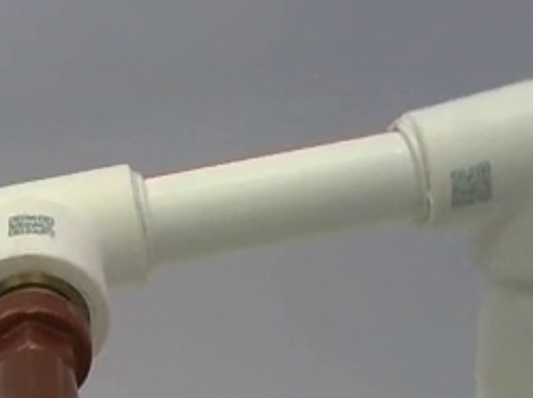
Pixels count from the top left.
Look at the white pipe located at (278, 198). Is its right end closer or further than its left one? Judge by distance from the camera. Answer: Further.
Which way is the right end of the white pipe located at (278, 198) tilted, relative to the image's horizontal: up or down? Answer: Up.
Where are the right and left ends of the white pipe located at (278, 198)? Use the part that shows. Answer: (420, 168) and (147, 227)
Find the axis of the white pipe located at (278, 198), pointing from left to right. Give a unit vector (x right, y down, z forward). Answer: x=0.97, y=-0.19, z=0.17
